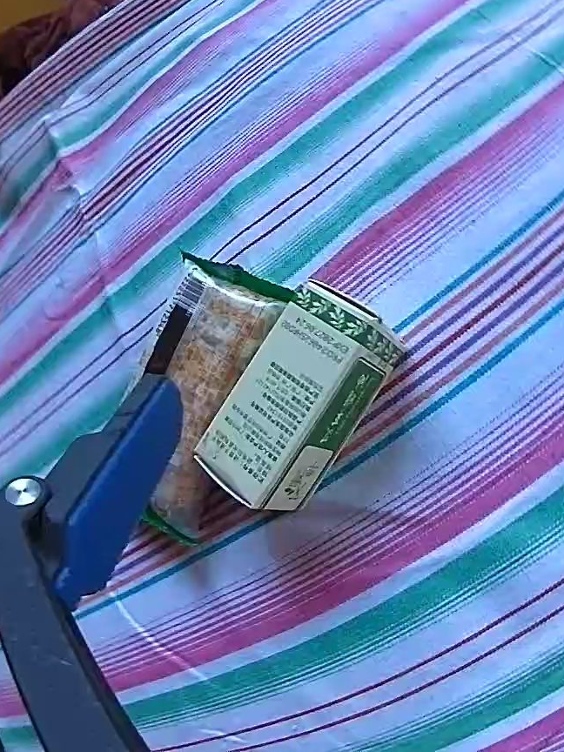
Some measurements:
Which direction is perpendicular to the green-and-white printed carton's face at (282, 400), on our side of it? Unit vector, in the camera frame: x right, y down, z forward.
[-0.51, -0.22, -0.83]
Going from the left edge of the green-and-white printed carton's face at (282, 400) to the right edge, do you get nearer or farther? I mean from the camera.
nearer
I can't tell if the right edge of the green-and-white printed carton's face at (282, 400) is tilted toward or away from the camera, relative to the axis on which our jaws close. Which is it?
toward
